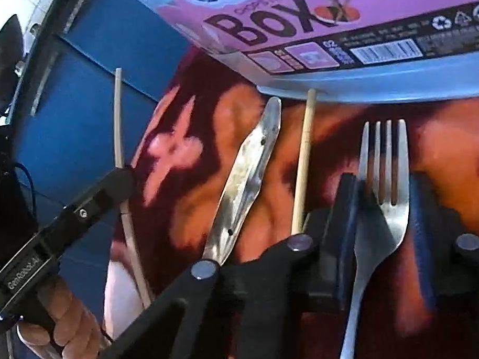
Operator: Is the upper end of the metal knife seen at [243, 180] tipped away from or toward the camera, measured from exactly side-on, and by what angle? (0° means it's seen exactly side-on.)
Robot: 8° toward the camera
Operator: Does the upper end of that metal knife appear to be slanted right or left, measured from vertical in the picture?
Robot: right
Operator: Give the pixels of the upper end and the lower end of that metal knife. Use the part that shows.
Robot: [280, 99] and [212, 262]
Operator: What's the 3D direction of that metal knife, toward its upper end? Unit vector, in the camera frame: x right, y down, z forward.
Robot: (0.41, -0.91, -0.13)
